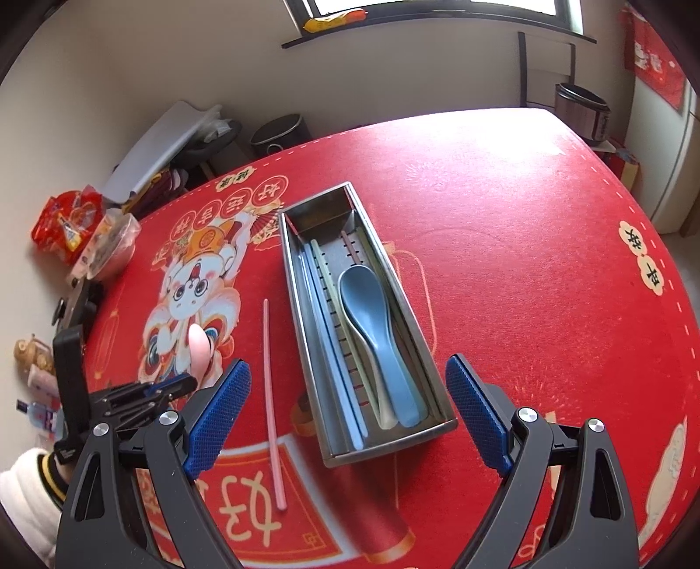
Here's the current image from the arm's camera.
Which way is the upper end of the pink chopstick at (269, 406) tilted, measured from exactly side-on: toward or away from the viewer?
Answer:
Away
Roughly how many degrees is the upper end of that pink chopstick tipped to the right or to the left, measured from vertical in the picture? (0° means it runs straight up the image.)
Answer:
5° left
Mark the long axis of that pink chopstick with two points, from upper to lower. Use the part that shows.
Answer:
(265, 298) and (282, 511)
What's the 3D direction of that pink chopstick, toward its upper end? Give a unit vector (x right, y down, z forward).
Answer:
x=-0.17, y=-0.79, z=0.58
